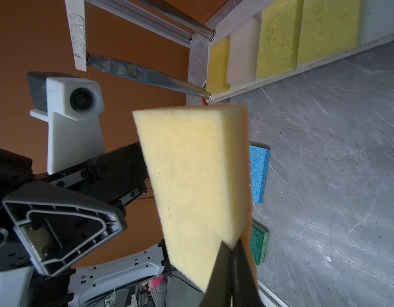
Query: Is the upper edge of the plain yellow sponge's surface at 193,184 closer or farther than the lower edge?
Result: Closer
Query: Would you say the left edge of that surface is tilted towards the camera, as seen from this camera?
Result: No
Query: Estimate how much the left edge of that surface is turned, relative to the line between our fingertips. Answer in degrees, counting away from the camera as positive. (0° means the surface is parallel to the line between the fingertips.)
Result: 36
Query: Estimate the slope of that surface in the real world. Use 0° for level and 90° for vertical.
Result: 24 deg
